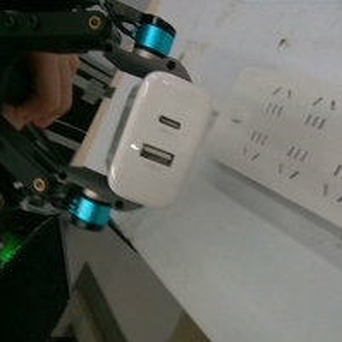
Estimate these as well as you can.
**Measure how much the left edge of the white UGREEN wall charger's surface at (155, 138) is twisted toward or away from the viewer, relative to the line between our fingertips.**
Toward by 5 deg.

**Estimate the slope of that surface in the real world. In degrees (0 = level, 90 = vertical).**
59 deg.

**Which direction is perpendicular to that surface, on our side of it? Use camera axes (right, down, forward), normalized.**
[0.02, 0.10, -0.99]

